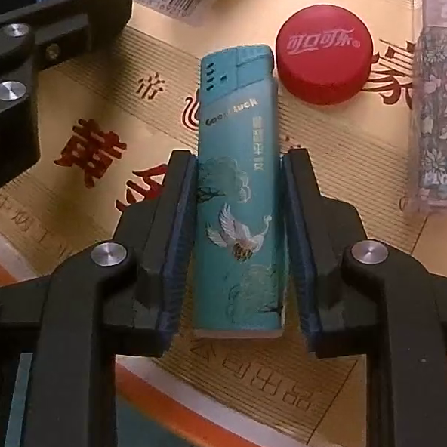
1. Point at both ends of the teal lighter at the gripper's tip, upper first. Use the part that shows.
(237,44) and (239,337)
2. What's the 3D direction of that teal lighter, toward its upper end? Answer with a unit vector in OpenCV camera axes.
x=0.00, y=-0.99, z=0.15
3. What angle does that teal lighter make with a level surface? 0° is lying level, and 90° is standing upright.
5°
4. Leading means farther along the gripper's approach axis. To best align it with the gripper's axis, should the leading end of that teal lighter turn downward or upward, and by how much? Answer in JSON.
{"turn": "down", "degrees": 45}
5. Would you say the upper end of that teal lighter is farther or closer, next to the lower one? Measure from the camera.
farther
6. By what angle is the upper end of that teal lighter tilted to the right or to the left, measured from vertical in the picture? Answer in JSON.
{"direction": "none", "degrees": 0}
